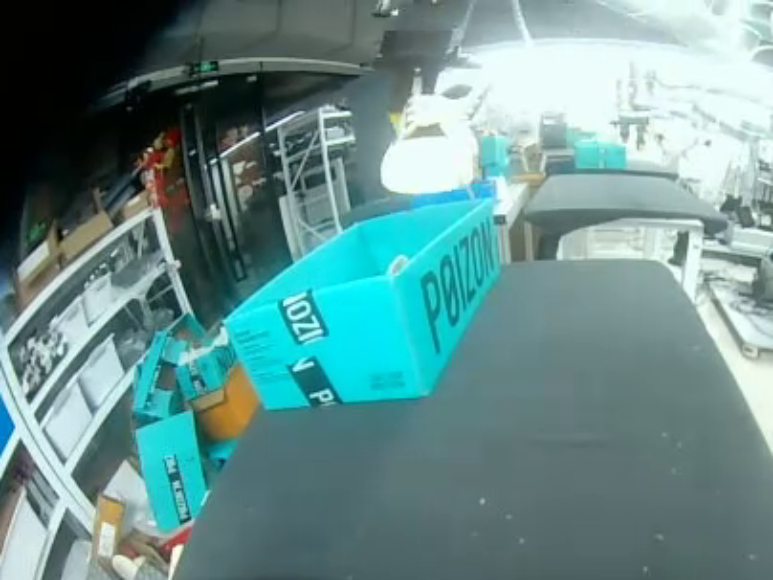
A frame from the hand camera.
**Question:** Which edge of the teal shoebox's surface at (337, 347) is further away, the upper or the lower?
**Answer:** Lower

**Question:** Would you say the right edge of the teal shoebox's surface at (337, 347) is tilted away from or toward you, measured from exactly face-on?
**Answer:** Toward

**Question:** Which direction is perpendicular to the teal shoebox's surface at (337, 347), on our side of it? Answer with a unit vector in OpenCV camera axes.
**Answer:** x=-0.39, y=0.40, z=-0.83

